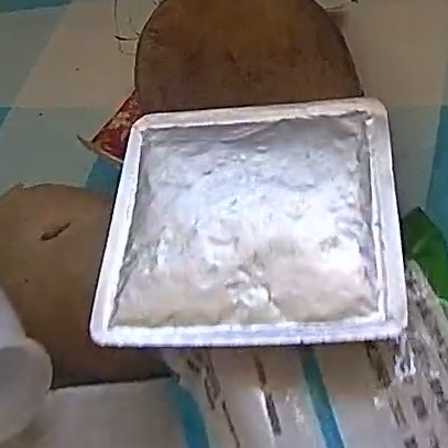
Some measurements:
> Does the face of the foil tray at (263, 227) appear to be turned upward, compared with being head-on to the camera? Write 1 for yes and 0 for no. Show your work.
Normal (right, down, forward): x=-0.17, y=-0.54, z=-0.82
Result: 1
